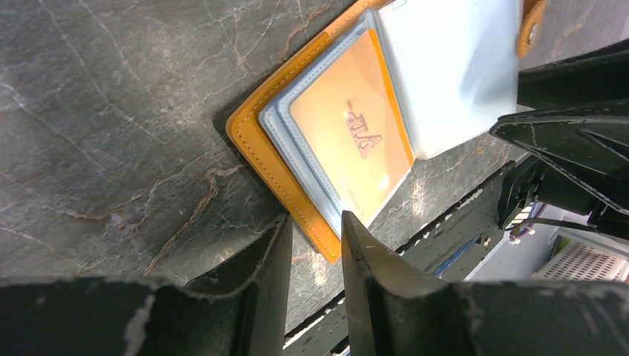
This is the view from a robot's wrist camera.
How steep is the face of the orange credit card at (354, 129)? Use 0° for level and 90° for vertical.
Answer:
3°.
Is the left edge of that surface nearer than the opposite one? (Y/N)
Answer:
Y
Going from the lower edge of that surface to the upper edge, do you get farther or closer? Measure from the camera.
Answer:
Closer.
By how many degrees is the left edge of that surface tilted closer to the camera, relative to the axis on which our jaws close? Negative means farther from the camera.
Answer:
39
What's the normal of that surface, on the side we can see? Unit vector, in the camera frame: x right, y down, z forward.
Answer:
x=0.62, y=0.28, z=-0.73
